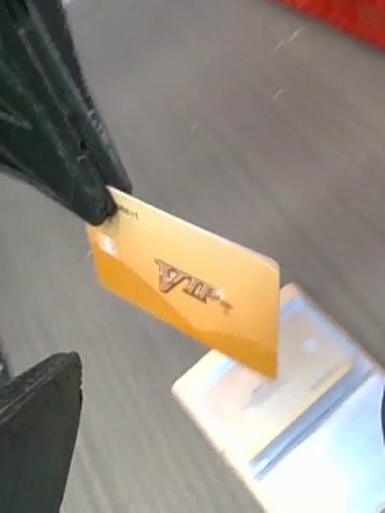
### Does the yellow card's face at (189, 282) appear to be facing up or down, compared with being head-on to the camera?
Down

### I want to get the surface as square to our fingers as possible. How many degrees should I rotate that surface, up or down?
Turn it down by 9°

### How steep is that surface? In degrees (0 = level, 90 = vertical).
64°

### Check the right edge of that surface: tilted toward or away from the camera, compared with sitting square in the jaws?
Toward

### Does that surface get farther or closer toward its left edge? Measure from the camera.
Farther

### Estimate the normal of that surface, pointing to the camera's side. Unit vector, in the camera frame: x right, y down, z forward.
[-0.61, 0.50, -0.61]

